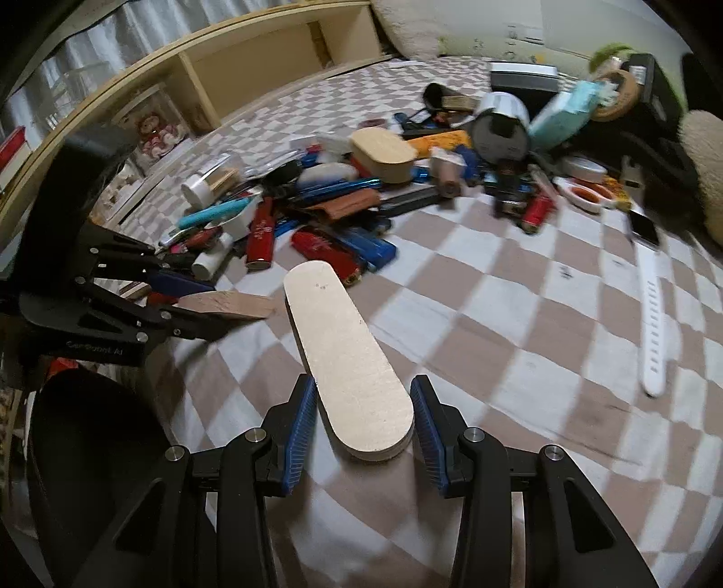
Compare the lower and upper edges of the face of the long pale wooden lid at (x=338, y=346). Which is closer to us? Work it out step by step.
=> Normal (right, down, forward): x=-0.15, y=-0.75, z=-0.64
Result: Lower.
